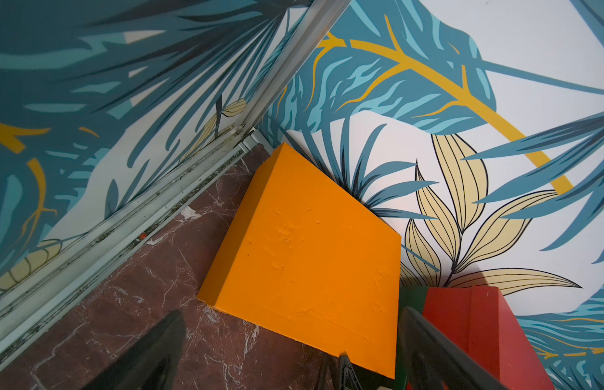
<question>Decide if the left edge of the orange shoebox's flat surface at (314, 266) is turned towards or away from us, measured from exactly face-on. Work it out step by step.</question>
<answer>Normal (right, down, forward): (0.60, -0.28, -0.75)
Result: Towards us</answer>
